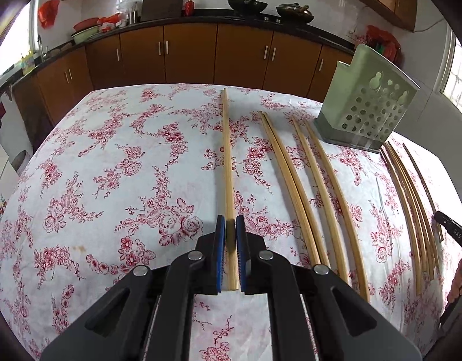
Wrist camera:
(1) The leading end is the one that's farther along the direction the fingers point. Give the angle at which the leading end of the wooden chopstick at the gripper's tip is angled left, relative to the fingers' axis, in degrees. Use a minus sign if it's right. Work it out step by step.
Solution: Ends: upper column 224, row 88; lower column 233, row 290
Axis, lower to upper (right, down, forward): [-0.04, -0.80, 0.60]
Fingers: [-0.01, -0.29, 0.96]
Result: 3
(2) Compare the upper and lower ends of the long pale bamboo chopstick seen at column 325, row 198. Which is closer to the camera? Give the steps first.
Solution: Ends: upper column 292, row 116; lower column 344, row 283
Axis, lower to upper (right, down, forward): [-0.02, -0.81, 0.59]
Result: Lower
